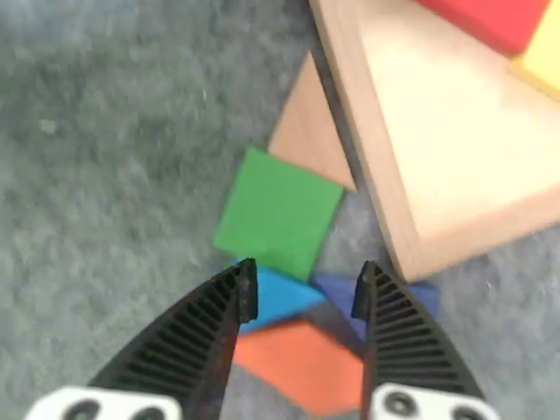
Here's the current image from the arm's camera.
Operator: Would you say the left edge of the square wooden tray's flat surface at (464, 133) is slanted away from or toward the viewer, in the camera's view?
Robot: toward
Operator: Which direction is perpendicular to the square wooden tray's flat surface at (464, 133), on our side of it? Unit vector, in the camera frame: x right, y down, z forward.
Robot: (0.13, 0.13, -0.98)
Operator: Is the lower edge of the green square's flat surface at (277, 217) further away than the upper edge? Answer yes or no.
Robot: yes
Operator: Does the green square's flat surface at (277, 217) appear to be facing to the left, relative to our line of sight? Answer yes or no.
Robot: no
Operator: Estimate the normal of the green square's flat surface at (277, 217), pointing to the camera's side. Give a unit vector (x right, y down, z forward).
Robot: (0.17, 0.18, -0.97)
